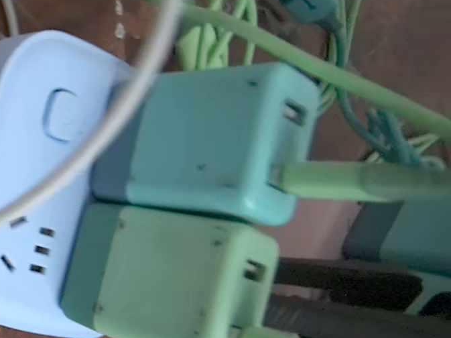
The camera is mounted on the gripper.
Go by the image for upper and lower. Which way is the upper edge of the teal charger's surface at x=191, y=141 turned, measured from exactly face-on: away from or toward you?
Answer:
Away
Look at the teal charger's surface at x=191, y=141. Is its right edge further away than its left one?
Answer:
No
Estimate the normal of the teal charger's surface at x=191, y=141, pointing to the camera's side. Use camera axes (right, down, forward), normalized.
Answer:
[-0.38, -0.24, -0.89]
